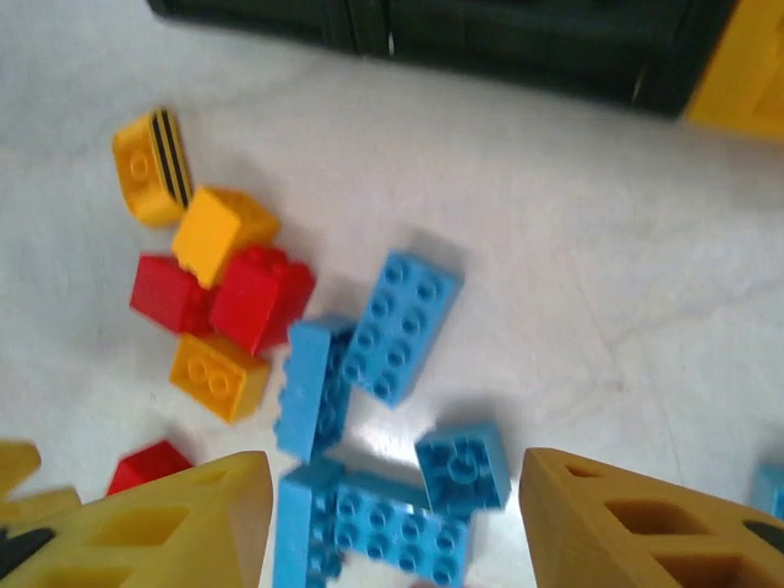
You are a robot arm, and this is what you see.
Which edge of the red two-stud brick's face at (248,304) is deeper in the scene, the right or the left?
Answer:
the left edge
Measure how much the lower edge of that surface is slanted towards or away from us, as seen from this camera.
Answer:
7° away from us
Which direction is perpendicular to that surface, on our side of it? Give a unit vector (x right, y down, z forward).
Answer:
x=-0.39, y=0.08, z=-0.92
